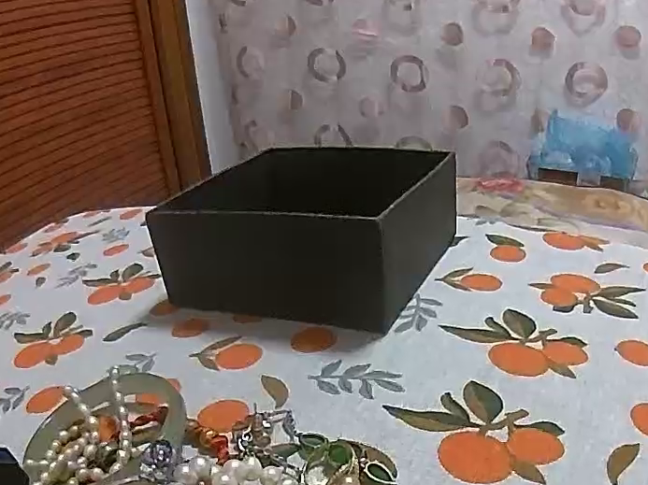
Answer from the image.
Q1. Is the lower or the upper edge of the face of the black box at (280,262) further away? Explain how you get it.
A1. Normal (right, down, forward): (-0.43, 0.40, -0.81)
Result: The lower edge.

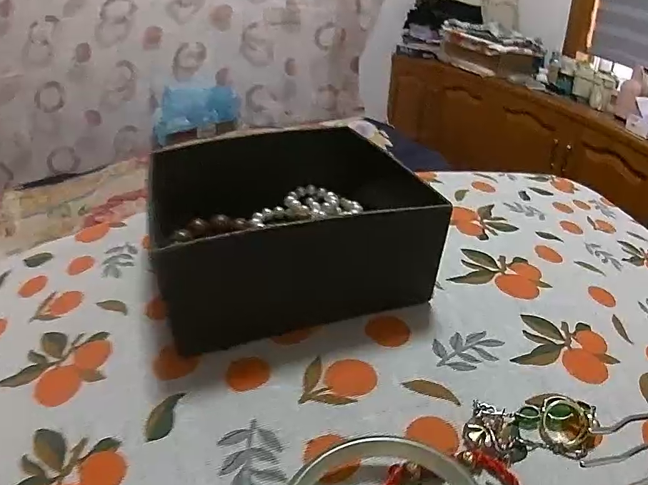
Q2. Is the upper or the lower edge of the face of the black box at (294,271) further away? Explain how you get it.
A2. Normal (right, down, forward): (0.33, 0.51, -0.79)
Result: The lower edge.

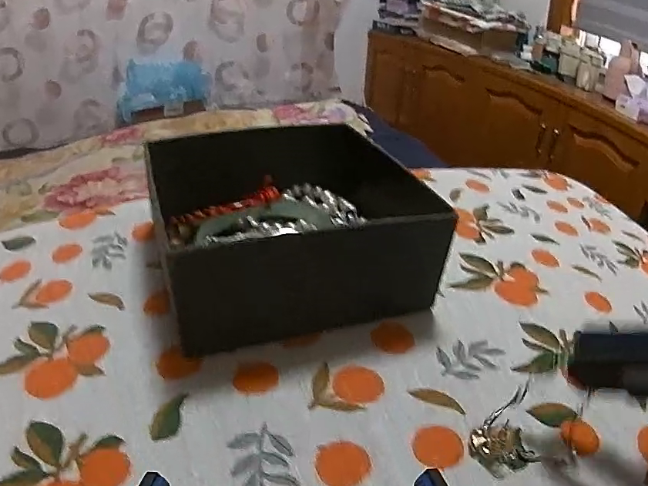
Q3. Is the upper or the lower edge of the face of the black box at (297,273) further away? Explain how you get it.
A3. Normal (right, down, forward): (0.37, 0.53, -0.76)
Result: The lower edge.

